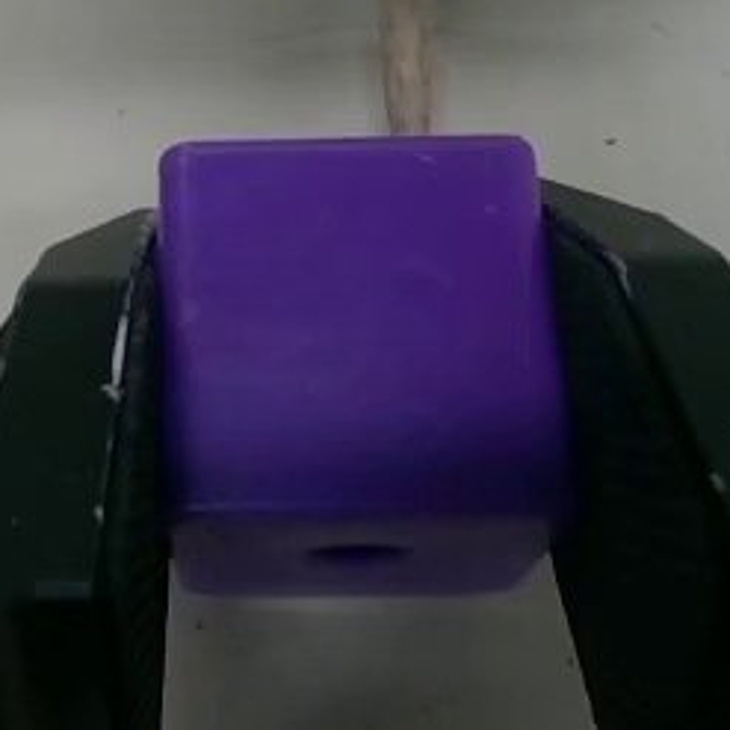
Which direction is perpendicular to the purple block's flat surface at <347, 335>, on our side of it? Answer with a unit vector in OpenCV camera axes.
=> (0.09, -0.29, -0.95)
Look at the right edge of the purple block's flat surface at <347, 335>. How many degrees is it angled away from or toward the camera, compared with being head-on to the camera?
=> 4 deg away from the camera
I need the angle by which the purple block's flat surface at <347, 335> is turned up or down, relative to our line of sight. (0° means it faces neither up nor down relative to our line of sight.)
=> 19 deg up
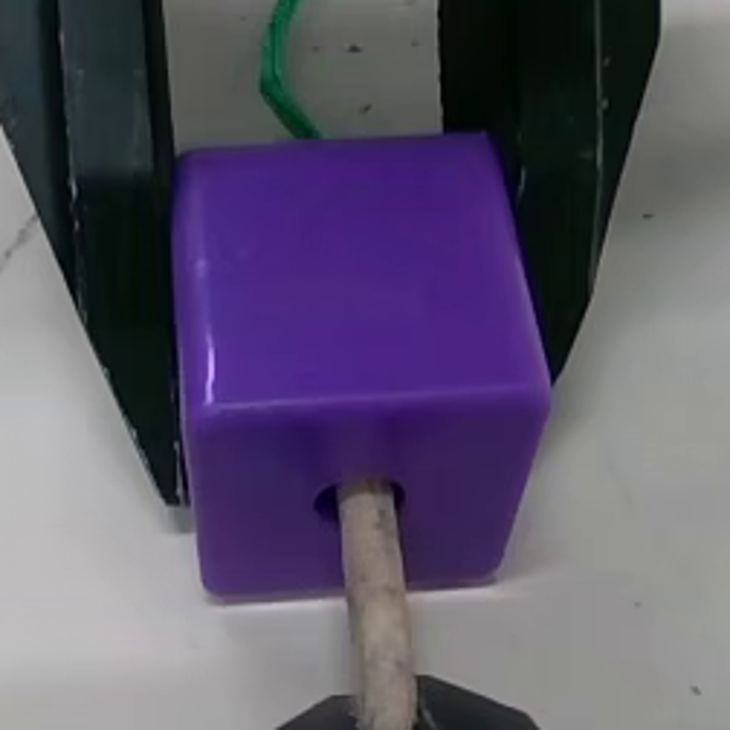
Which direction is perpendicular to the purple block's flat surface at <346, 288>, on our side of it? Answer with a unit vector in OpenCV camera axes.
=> (0.13, -0.58, -0.81)
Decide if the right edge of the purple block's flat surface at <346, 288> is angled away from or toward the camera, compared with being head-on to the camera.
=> Away from the camera
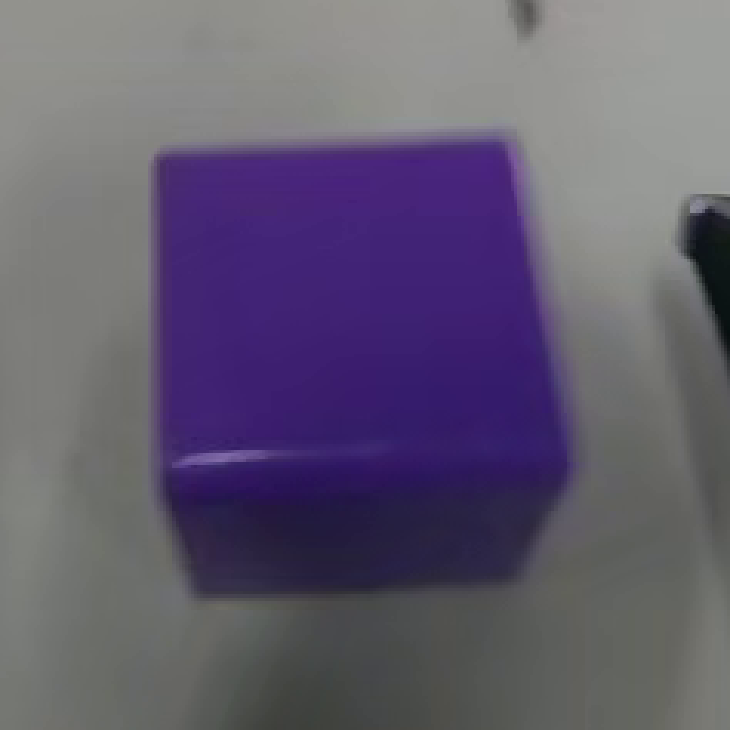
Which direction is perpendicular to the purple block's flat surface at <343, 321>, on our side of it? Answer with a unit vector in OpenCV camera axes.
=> (0.04, -0.41, -0.91)
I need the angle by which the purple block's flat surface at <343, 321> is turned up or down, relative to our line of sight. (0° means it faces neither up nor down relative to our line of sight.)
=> 26 deg up
